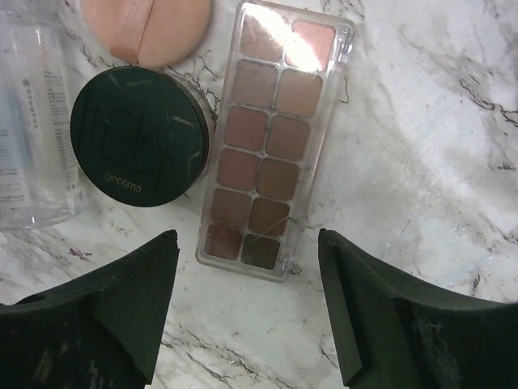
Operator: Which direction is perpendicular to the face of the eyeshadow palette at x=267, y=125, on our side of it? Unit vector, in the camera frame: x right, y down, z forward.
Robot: x=-0.11, y=0.25, z=-0.96
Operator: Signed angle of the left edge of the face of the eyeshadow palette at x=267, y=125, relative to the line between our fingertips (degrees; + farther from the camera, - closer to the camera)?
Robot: 5
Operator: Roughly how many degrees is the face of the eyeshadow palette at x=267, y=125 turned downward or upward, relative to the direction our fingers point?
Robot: 35° upward.
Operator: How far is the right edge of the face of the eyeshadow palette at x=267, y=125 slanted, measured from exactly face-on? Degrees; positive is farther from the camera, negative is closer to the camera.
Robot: -5
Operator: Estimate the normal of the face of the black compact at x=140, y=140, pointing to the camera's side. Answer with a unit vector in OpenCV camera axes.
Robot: x=-0.11, y=0.29, z=-0.95
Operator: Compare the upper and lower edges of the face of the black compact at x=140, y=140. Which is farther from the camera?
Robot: The lower edge.
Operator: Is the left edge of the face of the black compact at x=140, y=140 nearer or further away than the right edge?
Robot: Further away.
